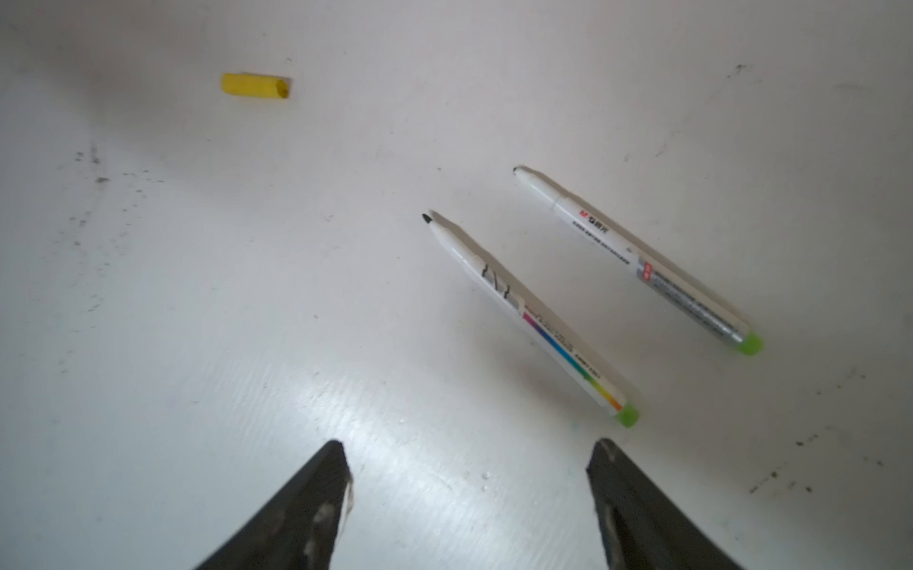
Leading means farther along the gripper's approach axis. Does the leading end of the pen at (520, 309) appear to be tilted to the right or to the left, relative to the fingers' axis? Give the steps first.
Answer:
Ends: left (422, 214); right (636, 421)
Axis, right to left (right, down, forward): x=-0.71, y=-0.67, z=0.23
Fingers: x=0.02, y=-0.47, z=0.88
Result: Left
